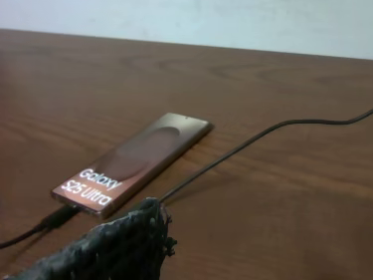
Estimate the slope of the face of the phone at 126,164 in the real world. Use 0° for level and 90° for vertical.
1°.

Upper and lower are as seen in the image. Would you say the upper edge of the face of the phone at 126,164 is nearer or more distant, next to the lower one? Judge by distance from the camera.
More distant.

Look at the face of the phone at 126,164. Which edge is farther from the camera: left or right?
The left edge.

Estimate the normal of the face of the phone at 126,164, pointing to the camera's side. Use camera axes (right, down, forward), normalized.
x=-0.22, y=-0.80, z=-0.56

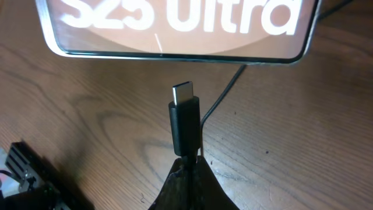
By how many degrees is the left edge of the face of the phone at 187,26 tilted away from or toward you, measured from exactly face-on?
1° away from me.

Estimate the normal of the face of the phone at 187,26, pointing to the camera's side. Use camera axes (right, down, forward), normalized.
x=-0.02, y=0.40, z=-0.92

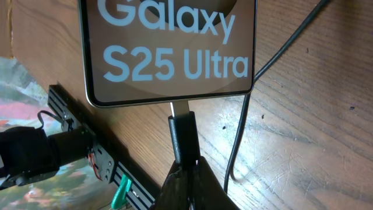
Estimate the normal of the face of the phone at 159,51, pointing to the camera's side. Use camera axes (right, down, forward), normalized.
x=0.47, y=0.17, z=-0.87

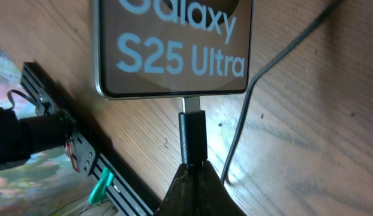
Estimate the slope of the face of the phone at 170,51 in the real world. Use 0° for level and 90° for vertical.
66°.

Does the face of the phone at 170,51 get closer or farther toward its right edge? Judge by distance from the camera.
Farther.

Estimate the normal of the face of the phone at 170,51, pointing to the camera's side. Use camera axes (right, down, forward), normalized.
x=0.58, y=0.17, z=-0.79

